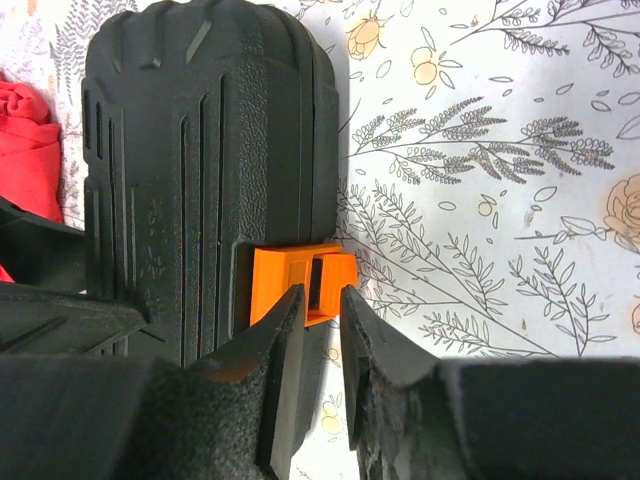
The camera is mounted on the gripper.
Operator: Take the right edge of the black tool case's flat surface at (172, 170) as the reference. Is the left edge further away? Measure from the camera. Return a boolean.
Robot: true
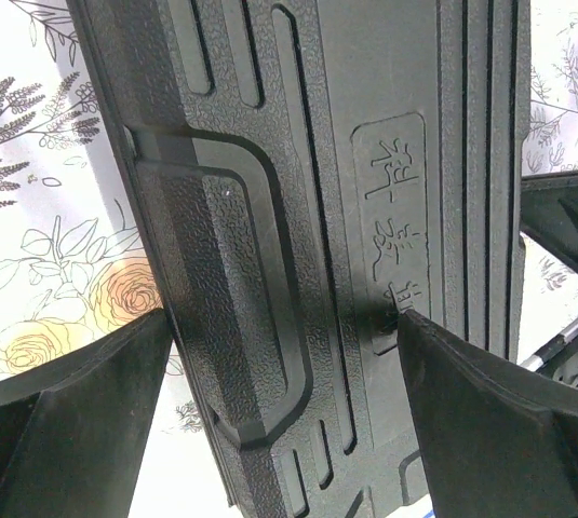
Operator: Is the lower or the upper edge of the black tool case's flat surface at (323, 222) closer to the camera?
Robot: upper
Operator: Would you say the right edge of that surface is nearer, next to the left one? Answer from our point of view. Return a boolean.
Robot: false
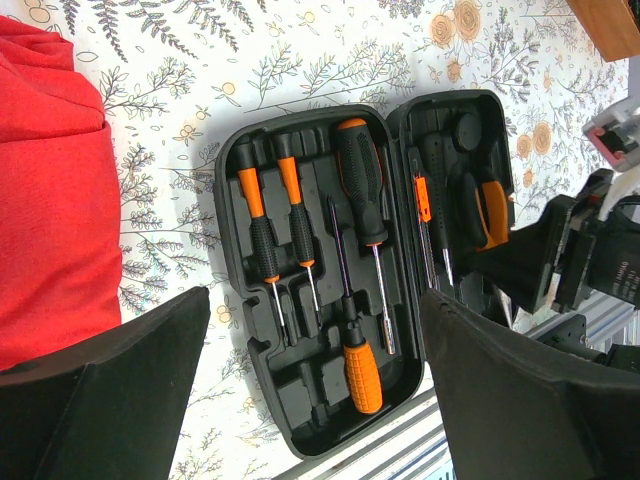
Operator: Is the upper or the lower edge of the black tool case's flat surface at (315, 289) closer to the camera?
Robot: upper
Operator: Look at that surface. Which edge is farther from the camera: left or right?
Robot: right
